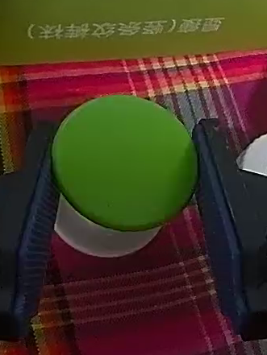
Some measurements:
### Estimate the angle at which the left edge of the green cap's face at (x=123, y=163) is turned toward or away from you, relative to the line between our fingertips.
6° toward me

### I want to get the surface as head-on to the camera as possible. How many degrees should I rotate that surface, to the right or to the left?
turn it 7° to the left

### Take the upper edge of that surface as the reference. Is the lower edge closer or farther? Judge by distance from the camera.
closer

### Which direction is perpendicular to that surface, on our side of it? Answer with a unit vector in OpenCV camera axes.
x=0.13, y=-0.40, z=-0.91

